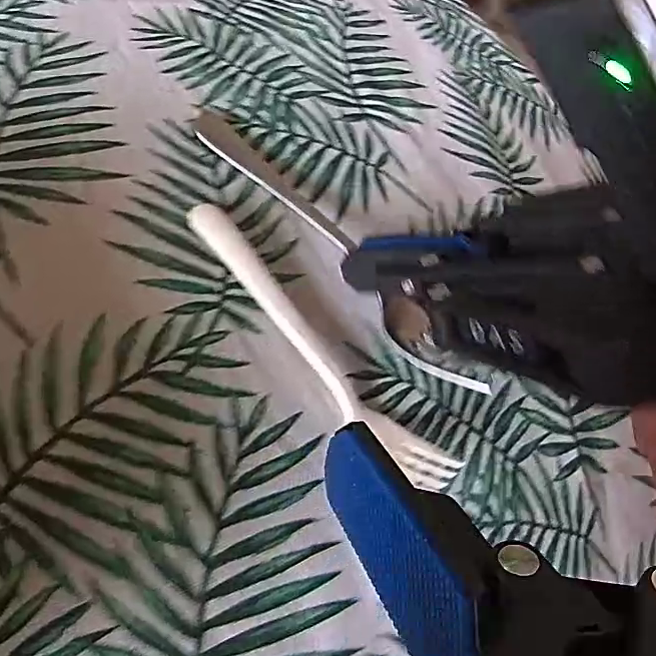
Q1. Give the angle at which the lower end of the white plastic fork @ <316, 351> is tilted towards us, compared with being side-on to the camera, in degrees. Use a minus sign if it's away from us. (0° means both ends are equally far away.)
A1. -1

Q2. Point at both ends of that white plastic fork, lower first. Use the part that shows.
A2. <434, 497> and <191, 209>

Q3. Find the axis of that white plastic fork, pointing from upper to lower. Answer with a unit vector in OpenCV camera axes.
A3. x=0.66, y=0.75, z=0.00

